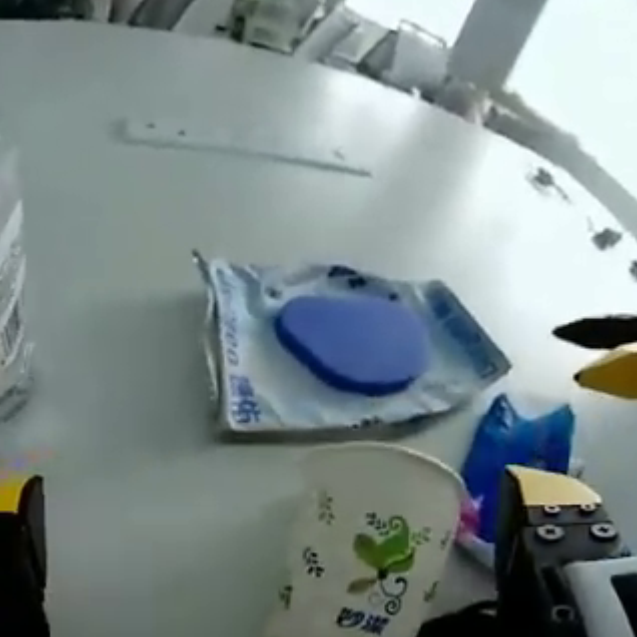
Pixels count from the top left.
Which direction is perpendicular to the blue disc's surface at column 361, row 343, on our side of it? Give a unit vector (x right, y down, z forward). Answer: x=0.40, y=-0.66, z=-0.63
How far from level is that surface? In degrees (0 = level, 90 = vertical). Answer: 1 degree
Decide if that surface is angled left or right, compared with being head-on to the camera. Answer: right
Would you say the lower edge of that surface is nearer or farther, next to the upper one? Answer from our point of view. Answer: nearer
